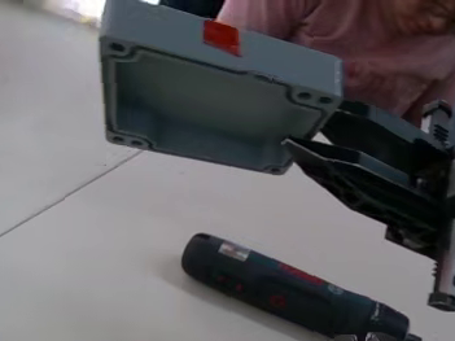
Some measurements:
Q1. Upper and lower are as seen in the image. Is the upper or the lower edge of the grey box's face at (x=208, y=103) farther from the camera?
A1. The lower edge

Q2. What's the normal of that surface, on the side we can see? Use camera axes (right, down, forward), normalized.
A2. (-0.06, 0.88, -0.47)

